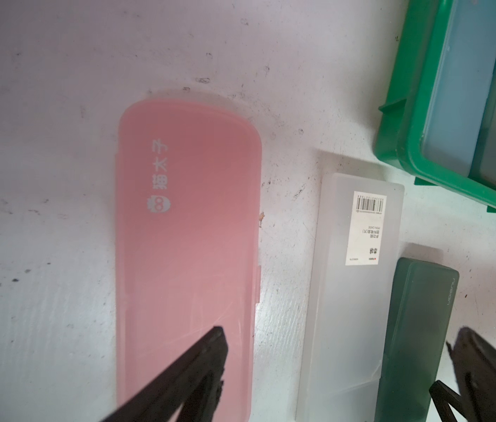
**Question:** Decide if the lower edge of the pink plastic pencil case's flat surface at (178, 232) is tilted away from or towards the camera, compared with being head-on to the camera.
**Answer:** away from the camera

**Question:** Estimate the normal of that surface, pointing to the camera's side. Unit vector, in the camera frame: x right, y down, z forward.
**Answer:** [0.18, 0.17, -0.97]

